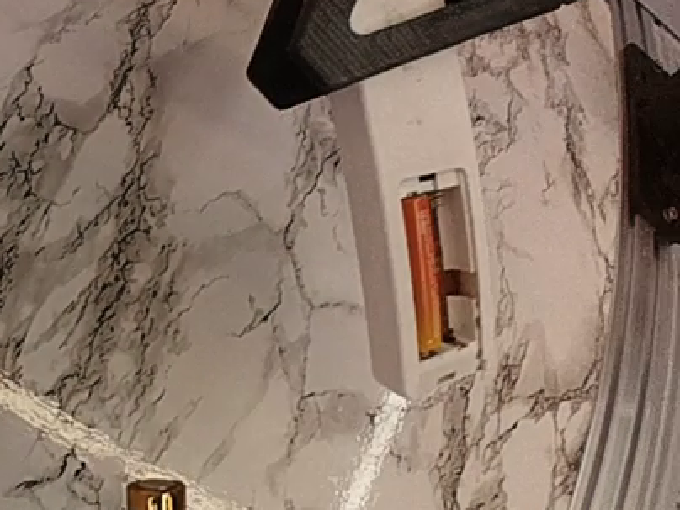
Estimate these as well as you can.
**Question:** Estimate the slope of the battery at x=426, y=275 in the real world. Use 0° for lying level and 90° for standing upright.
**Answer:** 28°

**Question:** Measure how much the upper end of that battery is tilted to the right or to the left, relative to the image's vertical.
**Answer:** Left by 5°

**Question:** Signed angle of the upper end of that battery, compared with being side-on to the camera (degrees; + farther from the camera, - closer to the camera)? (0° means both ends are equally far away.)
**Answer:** -13

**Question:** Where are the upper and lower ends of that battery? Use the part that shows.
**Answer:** x=418, y=194 and x=431, y=357

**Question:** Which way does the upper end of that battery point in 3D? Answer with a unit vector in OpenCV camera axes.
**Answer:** (-0.12, -0.98, -0.18)

